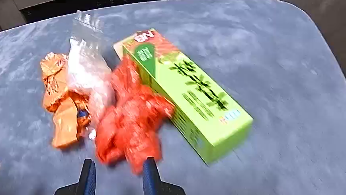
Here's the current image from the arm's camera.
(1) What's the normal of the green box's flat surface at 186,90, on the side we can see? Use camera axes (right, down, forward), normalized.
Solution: (-0.08, -0.66, -0.75)
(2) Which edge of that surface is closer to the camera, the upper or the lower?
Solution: the lower edge
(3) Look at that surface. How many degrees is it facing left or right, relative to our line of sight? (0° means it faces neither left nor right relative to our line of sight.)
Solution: left by 3 degrees
